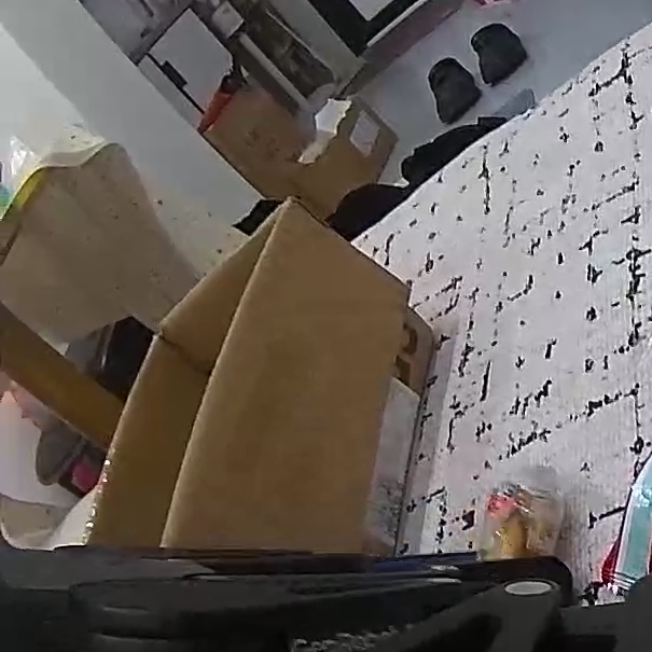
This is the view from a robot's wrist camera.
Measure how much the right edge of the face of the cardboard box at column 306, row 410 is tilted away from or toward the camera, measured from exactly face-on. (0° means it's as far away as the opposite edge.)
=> away by 30 degrees
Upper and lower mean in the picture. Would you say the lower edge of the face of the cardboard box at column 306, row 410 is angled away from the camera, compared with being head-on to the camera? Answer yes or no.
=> no
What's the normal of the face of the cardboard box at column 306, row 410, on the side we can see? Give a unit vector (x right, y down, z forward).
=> (0.50, -0.42, -0.75)
